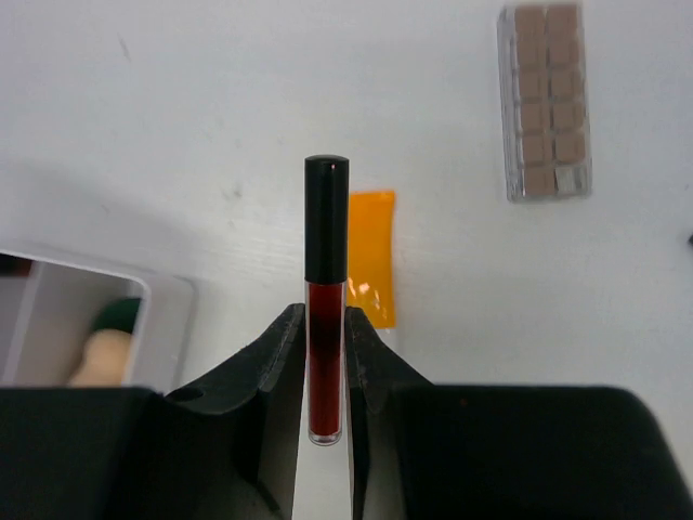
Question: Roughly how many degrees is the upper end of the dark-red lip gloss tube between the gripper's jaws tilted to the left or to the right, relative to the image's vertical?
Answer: to the right by 1°

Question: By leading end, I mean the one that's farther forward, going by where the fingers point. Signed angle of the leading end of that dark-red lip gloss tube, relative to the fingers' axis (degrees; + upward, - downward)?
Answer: 56

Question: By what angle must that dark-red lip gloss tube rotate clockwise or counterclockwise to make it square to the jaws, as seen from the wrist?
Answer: turn it counterclockwise by 2°

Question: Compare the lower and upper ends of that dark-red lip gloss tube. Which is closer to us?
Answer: the upper end

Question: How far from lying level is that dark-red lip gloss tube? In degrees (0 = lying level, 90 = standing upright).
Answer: 19°

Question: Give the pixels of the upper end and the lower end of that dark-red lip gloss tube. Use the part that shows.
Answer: column 331, row 155 and column 323, row 445

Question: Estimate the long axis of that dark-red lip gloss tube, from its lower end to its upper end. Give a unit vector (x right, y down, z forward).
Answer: x=0.04, y=-0.96, z=-0.27

